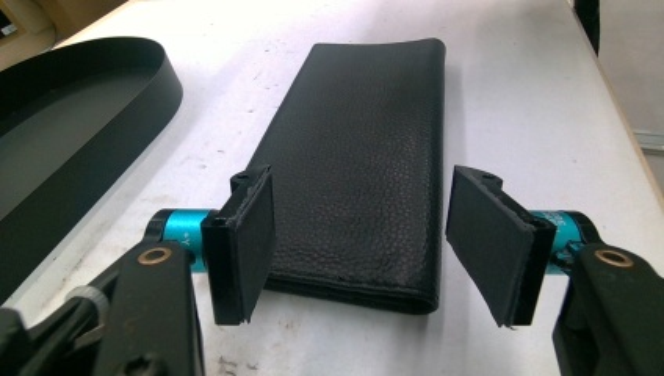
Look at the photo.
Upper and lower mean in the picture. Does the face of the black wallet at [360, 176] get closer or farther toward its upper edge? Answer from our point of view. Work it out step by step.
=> Normal (right, down, forward): x=-0.15, y=-0.65, z=-0.75
Result: farther
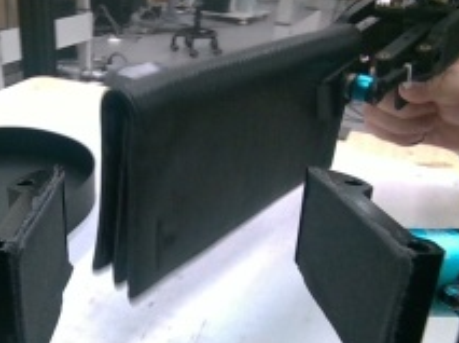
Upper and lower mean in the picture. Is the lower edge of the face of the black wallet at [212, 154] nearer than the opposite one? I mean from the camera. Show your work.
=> Normal (right, down, forward): x=0.80, y=0.30, z=-0.52
Result: no
